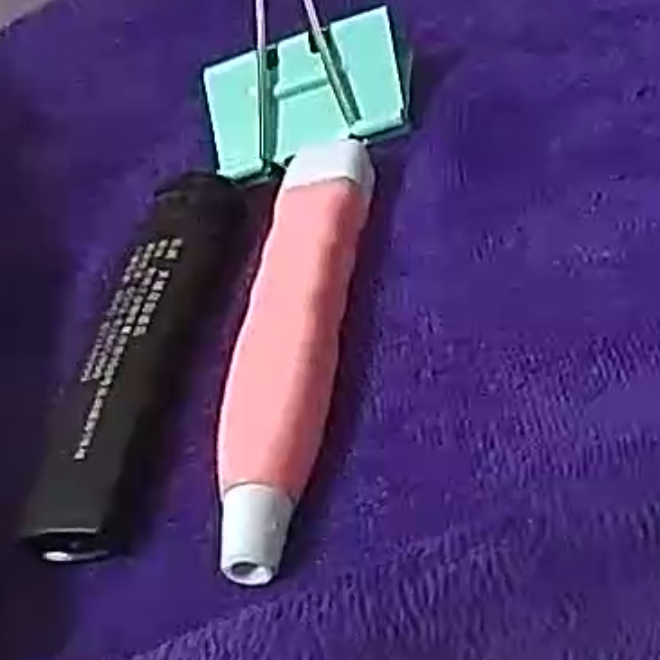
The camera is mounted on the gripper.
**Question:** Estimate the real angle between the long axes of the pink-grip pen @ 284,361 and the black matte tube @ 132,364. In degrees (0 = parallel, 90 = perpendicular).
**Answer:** 7 degrees.

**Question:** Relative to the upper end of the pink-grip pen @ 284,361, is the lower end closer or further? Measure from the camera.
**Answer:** Closer.

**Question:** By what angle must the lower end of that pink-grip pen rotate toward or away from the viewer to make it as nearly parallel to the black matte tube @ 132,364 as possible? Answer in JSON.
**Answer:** {"turn": "away", "degrees": 1}

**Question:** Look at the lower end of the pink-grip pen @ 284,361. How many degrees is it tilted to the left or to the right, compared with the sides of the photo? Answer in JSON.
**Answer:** {"direction": "left", "degrees": 13}

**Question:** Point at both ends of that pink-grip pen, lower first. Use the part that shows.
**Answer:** 243,586 and 344,139

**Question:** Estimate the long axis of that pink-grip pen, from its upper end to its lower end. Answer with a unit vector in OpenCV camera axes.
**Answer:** [-0.15, 0.76, -0.63]

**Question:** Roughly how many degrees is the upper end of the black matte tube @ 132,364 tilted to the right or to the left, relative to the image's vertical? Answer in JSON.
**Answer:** {"direction": "right", "degrees": 23}

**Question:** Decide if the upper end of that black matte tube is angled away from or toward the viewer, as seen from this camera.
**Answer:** Away.

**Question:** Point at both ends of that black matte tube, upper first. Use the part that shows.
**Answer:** 225,171 and 57,564

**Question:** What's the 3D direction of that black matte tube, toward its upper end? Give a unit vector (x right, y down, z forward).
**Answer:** [0.26, -0.74, 0.62]

